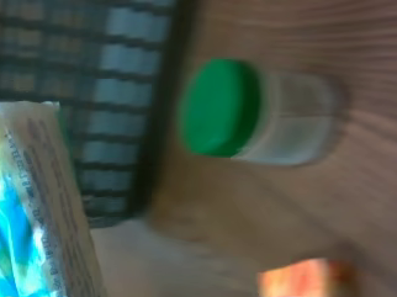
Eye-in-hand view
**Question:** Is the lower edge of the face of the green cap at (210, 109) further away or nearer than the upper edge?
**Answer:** nearer

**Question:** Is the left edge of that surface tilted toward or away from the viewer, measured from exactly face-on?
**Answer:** away

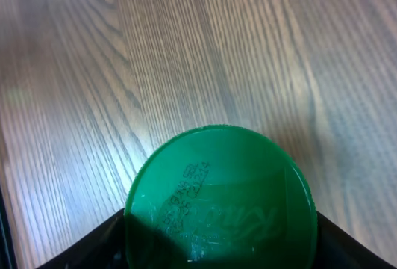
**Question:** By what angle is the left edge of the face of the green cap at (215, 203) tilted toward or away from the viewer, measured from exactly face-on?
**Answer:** away by 5 deg

